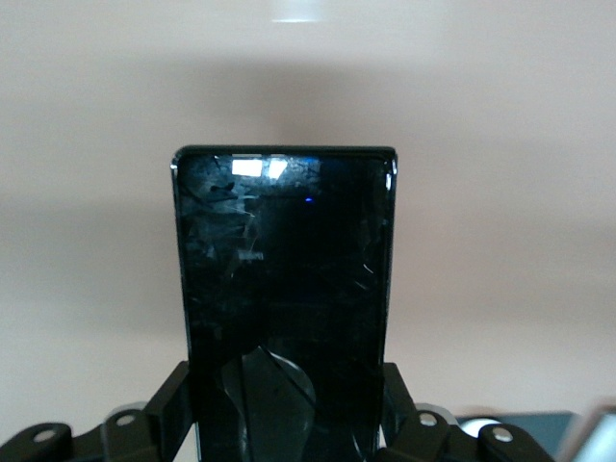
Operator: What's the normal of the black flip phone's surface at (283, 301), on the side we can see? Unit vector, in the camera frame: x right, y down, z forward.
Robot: [-0.04, 0.22, -0.97]
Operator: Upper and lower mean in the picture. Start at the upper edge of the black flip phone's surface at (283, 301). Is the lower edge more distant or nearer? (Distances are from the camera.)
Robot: more distant
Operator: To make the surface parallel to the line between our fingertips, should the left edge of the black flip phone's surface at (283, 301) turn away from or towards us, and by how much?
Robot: turn it 2 deg towards us
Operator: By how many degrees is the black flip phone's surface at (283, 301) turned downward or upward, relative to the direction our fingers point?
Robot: 9 deg downward
